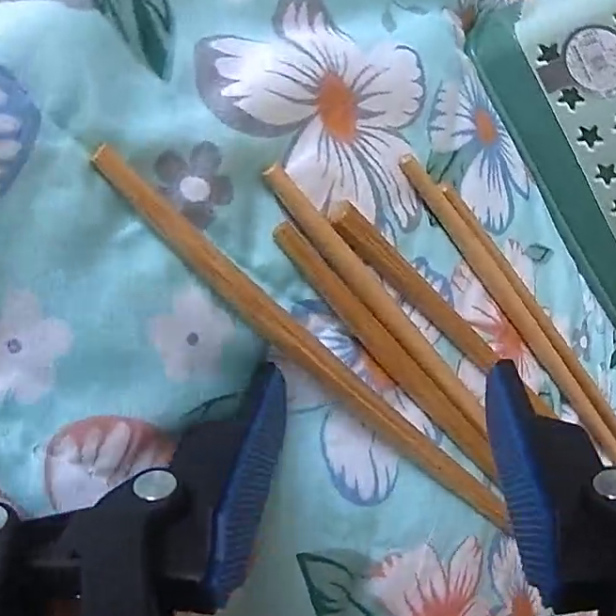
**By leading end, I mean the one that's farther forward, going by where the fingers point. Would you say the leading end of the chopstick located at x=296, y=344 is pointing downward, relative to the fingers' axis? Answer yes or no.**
yes

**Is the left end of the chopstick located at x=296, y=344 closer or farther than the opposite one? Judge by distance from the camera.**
closer

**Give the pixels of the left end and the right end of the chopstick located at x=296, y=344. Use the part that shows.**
x=96, y=149 and x=512, y=521

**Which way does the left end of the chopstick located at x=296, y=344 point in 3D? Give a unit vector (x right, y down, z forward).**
(-0.62, -0.60, -0.50)

